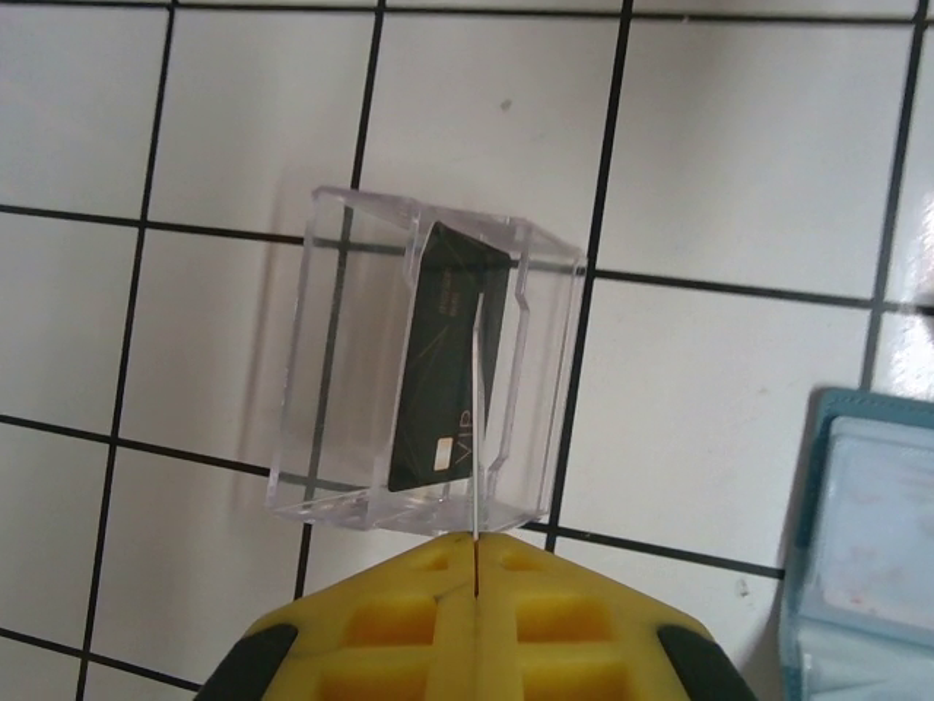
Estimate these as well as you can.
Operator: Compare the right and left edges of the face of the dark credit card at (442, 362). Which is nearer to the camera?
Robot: the left edge
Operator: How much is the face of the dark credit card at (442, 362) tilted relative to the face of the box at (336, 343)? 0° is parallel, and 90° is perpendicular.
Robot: 68°
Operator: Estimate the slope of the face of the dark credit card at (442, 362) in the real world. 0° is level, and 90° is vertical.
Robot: 68°
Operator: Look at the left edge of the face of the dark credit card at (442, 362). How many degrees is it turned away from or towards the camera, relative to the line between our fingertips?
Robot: 56° towards the camera
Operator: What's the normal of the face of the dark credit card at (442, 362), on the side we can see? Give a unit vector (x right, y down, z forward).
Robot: [0.83, 0.12, -0.55]
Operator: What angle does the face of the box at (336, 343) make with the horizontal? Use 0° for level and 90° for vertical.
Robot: 0°
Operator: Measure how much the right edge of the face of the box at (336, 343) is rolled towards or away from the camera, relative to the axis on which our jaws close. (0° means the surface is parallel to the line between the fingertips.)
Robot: 11° towards the camera
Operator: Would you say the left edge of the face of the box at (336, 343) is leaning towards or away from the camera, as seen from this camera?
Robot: away from the camera
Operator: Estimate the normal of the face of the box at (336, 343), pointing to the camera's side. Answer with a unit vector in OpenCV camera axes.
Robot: [-0.20, -0.02, -0.98]
